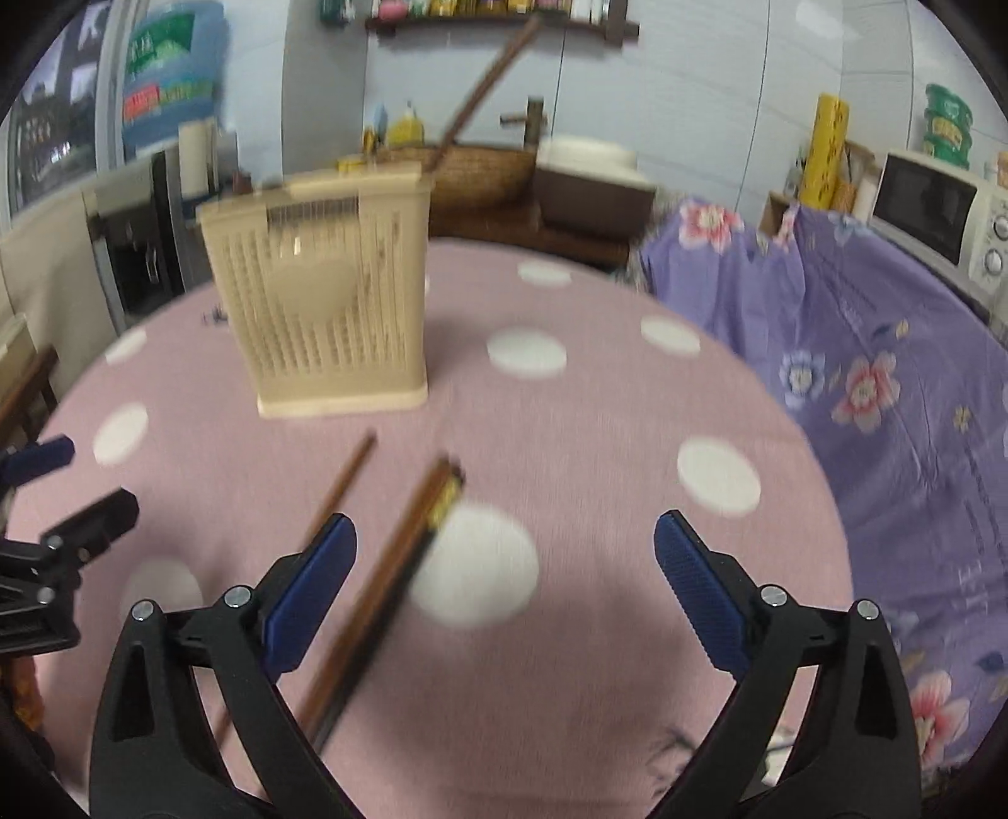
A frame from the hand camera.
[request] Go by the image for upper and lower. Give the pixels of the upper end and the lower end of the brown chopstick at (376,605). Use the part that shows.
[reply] (453,462) and (304,745)
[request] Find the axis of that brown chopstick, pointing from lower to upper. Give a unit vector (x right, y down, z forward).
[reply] (0.31, -0.62, 0.72)
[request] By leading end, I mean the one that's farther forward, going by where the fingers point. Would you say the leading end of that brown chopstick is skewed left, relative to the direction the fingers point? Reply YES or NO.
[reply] NO
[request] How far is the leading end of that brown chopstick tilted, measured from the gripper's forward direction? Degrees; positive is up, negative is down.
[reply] 26
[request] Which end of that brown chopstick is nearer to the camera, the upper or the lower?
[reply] Lower
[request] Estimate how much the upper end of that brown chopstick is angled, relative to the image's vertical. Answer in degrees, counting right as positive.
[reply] 28
